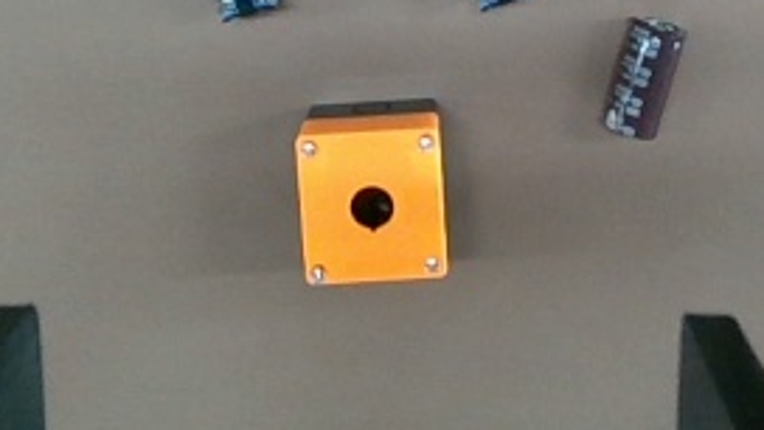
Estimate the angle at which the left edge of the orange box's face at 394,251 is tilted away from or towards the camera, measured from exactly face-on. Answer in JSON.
{"direction": "away", "degrees": 1}
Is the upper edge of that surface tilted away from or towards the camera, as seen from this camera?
towards
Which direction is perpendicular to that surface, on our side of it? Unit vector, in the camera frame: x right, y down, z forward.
[-0.03, 0.35, -0.94]
